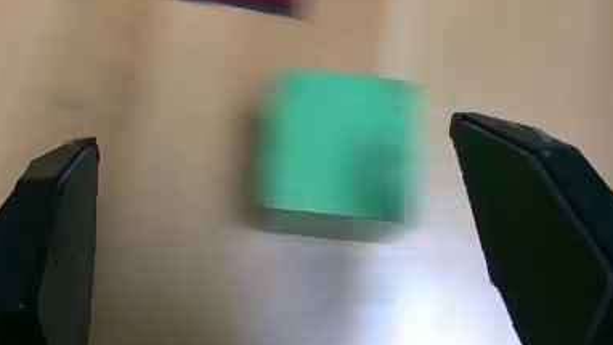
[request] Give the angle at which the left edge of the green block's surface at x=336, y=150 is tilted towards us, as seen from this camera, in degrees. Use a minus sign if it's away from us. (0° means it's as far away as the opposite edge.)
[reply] 7
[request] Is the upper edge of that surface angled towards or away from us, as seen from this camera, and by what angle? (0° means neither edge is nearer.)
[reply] away from us by 14 deg
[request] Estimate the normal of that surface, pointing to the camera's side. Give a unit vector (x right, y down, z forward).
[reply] [0.07, -0.21, -0.97]
